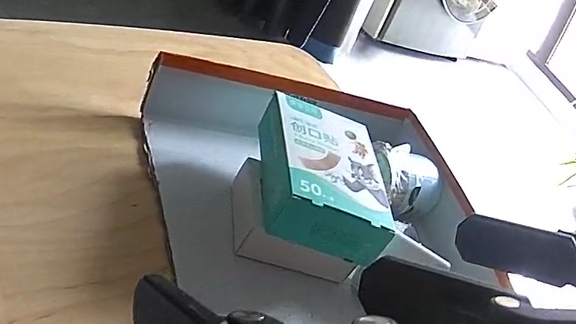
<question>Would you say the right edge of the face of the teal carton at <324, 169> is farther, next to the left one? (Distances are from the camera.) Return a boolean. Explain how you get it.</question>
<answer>Normal (right, down, forward): x=0.44, y=-0.73, z=-0.52
Result: true</answer>
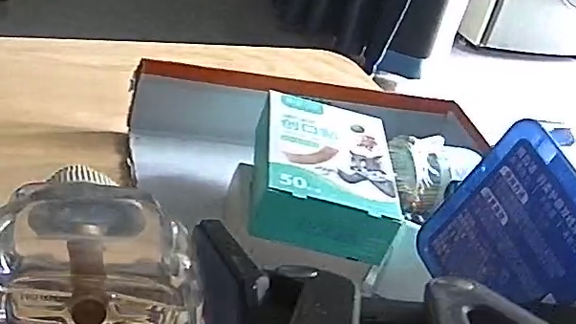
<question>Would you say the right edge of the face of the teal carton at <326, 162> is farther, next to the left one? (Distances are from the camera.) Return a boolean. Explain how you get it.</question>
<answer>Normal (right, down, forward): x=0.30, y=-0.80, z=-0.52
Result: true</answer>
